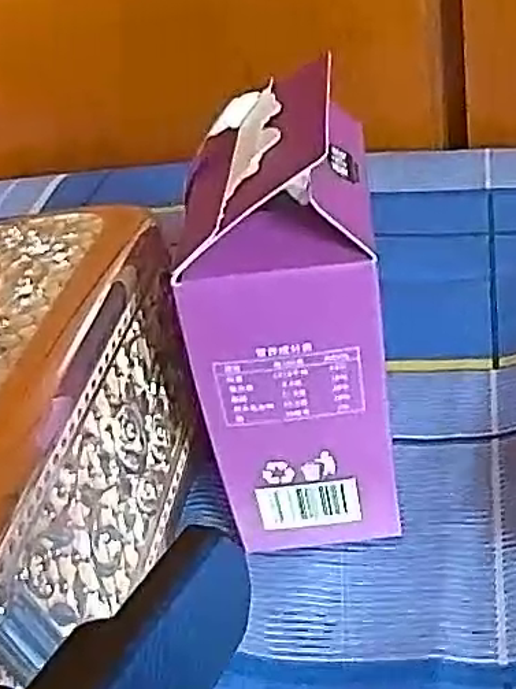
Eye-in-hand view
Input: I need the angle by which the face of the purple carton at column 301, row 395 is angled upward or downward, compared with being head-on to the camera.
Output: 40 degrees downward.
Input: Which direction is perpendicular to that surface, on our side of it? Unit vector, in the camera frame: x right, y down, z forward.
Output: (-0.02, 0.59, -0.81)
